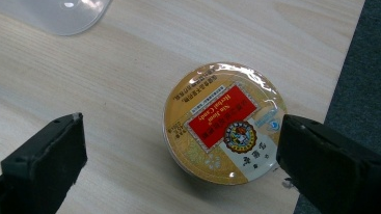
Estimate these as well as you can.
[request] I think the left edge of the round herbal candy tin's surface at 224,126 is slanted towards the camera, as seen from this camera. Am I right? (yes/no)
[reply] yes
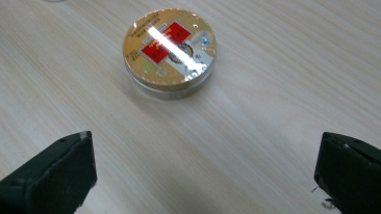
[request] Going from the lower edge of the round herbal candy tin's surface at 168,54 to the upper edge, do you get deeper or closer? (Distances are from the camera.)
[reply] deeper
